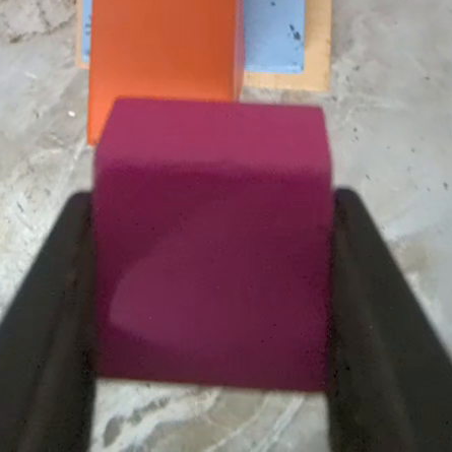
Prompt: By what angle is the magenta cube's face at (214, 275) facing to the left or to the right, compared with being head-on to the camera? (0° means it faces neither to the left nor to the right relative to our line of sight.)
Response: 5 degrees left

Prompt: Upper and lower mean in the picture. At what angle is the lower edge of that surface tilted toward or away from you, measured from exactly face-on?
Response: 32 degrees away

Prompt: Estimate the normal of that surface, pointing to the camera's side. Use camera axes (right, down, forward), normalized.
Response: (-0.06, 0.48, -0.88)

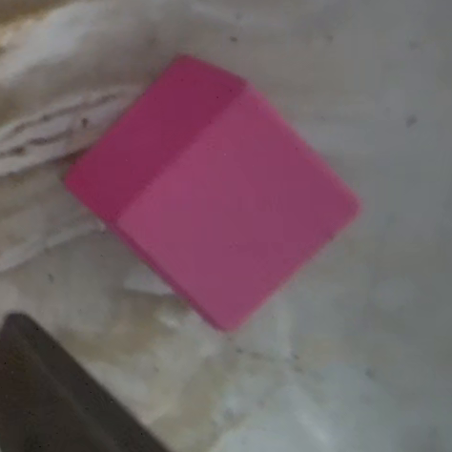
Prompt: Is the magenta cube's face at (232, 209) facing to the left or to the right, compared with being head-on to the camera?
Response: right

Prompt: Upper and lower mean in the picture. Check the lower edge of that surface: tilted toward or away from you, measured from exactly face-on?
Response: away

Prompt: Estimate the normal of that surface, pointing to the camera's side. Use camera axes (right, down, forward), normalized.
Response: (0.55, 0.45, -0.70)

